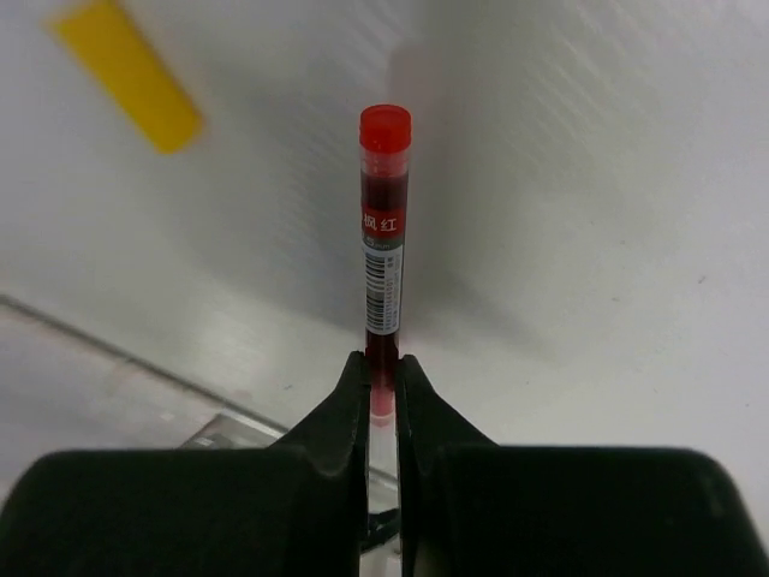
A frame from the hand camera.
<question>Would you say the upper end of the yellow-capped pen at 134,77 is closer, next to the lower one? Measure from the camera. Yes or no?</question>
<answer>Yes.</answer>
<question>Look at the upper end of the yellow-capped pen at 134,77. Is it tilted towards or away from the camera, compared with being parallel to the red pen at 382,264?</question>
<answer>Away.</answer>
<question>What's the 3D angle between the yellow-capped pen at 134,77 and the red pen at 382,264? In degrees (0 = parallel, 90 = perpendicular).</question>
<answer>27°.</answer>
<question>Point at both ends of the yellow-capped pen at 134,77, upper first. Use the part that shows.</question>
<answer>65,0 and 191,139</answer>
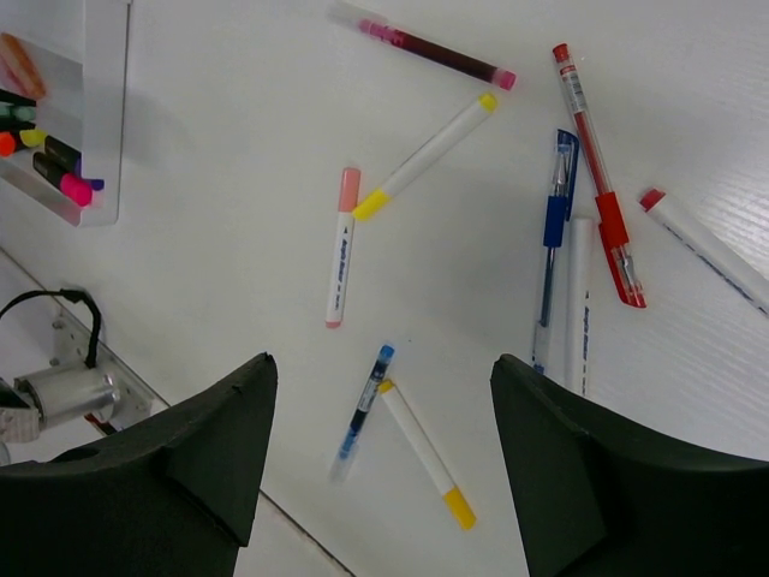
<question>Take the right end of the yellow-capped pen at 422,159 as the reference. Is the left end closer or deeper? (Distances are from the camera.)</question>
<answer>Deeper.</answer>
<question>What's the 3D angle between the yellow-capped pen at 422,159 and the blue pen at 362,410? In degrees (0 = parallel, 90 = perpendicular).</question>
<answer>31°.</answer>
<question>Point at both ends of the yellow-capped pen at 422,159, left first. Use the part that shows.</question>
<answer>355,217 and 494,96</answer>
